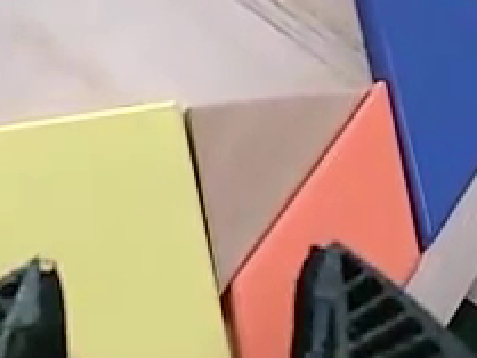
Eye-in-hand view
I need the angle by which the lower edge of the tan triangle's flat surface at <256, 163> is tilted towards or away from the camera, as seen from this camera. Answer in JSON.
{"direction": "towards", "degrees": 10}

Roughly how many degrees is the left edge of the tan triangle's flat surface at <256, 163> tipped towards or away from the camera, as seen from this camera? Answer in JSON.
{"direction": "towards", "degrees": 11}

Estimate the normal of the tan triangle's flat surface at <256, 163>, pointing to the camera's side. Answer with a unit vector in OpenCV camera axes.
[0.17, -0.16, -0.97]

